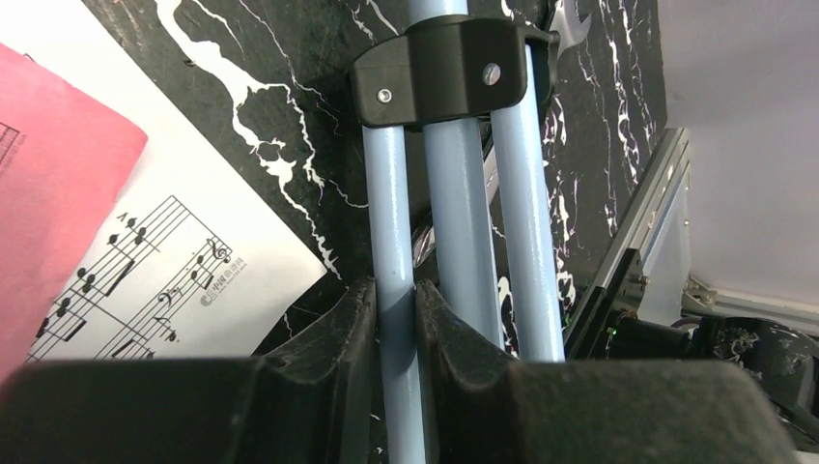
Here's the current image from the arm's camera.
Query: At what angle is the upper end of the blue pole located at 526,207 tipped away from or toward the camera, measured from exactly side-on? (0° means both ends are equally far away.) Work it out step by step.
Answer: Ends: upper 510,50; lower 541,361
Axis, lower to upper (right, down, forward): (-0.13, -0.99, -0.08)
Result: 4 degrees toward the camera
